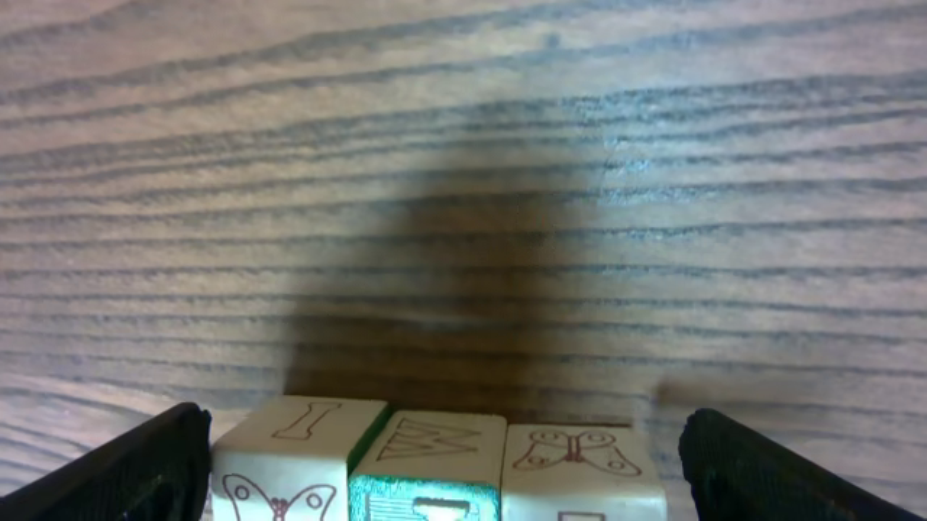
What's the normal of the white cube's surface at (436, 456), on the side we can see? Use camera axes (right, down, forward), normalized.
[-0.01, -1.00, -0.07]

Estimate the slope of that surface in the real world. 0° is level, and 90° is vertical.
89 deg

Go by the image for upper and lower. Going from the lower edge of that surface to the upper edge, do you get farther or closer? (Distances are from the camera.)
farther

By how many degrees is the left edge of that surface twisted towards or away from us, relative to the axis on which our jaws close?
away by 1 deg

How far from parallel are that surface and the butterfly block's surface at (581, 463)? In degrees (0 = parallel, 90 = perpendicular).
1 deg

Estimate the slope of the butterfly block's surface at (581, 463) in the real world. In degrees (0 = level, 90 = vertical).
88 deg

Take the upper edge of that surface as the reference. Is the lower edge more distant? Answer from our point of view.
nope

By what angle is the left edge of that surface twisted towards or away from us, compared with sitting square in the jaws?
away by 1 deg

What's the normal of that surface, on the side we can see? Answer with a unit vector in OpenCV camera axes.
[-0.02, -1.00, -0.05]

